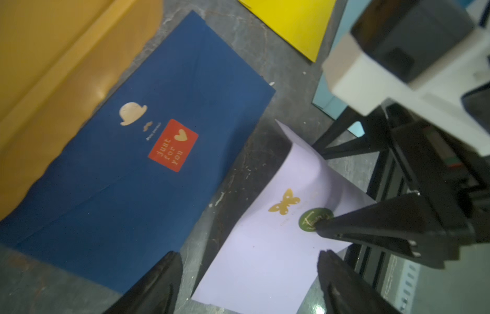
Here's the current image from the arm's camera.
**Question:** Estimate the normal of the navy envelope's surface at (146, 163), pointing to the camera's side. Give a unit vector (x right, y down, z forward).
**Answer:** x=0.35, y=-0.08, z=-0.93

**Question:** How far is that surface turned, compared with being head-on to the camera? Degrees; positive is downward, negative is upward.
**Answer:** -3

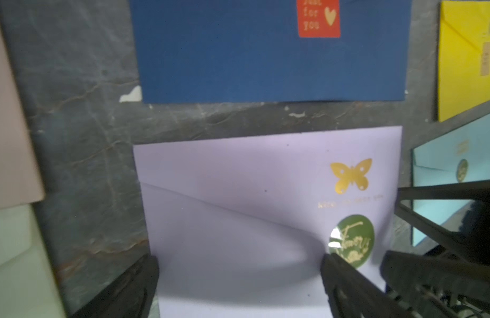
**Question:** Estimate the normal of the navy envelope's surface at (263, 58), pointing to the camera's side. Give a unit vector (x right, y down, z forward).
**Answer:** x=0.41, y=0.15, z=-0.90

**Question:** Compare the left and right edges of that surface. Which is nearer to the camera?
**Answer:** Left

